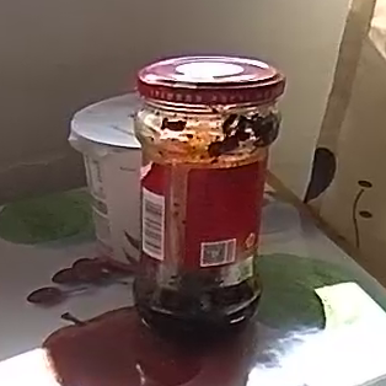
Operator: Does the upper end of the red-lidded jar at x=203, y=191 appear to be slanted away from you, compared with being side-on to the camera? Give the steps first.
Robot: Ends: upper x=215, y=55; lower x=197, y=330
Axis, lower to upper (right, down, forward): (0.02, -0.93, -0.36)
Result: No
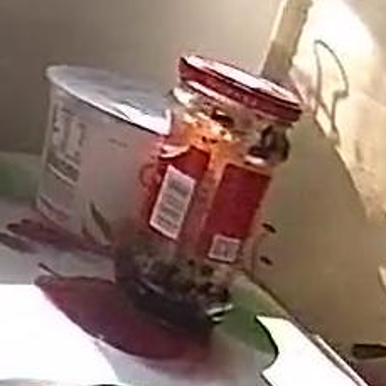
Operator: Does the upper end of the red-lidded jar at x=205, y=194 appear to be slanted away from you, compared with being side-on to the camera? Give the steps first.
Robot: Ends: upper x=245, y=69; lower x=161, y=318
Axis, lower to upper (right, down, forward): (0.35, -0.90, -0.25)
Result: No
